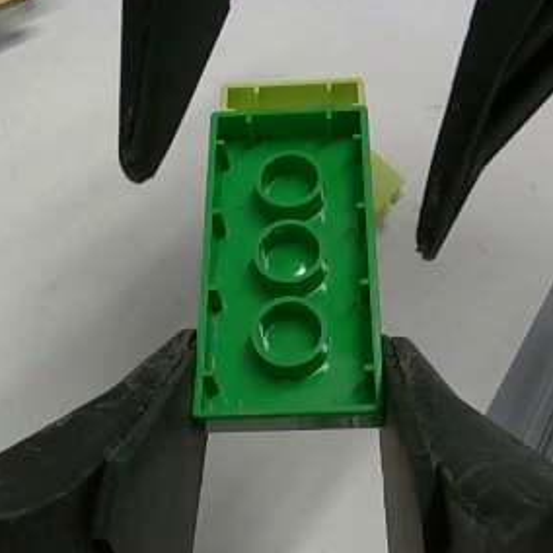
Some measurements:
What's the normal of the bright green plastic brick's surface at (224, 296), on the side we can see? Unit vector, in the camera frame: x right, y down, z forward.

[-0.07, -0.49, -0.87]

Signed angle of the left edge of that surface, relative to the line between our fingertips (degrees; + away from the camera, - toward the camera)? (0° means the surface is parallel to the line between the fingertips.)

1

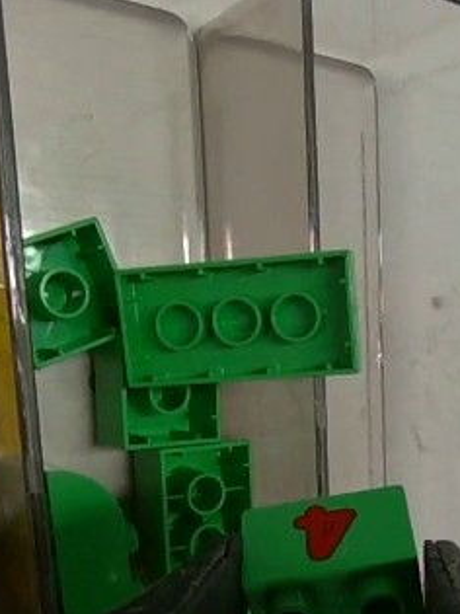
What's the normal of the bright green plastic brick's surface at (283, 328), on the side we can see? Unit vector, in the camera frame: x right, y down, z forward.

[-0.34, 0.08, -0.94]

